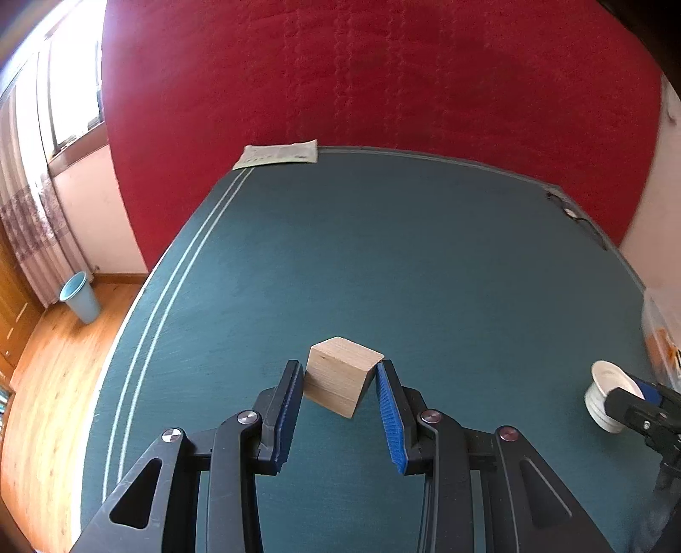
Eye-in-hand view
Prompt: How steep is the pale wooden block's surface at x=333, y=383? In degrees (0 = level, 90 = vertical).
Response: 57 degrees

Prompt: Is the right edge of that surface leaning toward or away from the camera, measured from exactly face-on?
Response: toward

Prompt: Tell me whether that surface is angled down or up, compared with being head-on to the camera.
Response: down

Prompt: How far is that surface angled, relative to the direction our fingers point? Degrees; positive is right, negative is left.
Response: -24

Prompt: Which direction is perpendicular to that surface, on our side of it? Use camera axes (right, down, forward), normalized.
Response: (-0.39, 0.12, -0.91)

